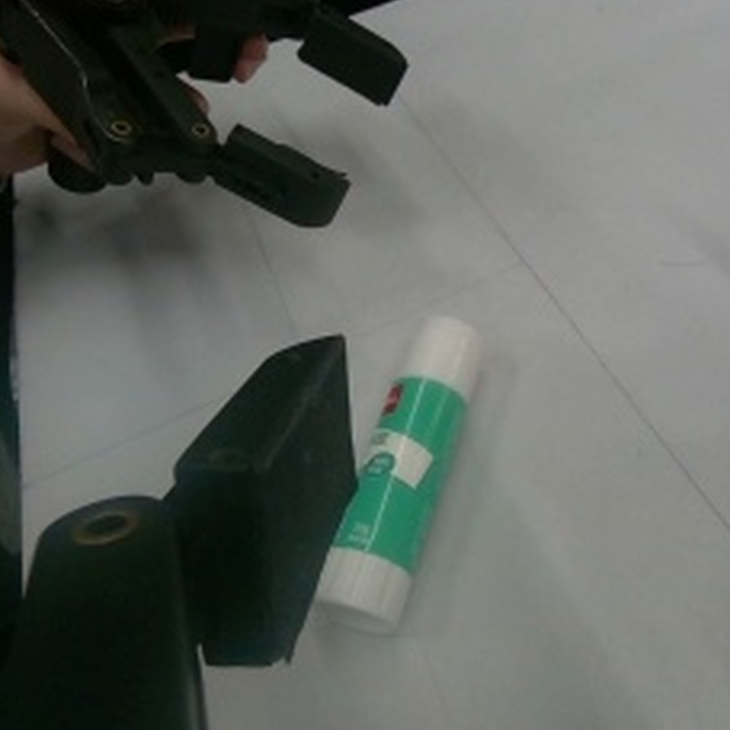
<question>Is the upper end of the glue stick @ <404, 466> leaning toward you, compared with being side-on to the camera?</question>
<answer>no</answer>
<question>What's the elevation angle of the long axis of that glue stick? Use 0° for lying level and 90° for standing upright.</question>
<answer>1°</answer>
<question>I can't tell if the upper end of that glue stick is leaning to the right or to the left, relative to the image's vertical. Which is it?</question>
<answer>right</answer>
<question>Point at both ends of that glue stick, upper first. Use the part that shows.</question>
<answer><456, 320> and <348, 625></answer>
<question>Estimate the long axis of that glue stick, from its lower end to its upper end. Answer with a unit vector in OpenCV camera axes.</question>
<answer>x=0.34, y=-0.79, z=0.50</answer>
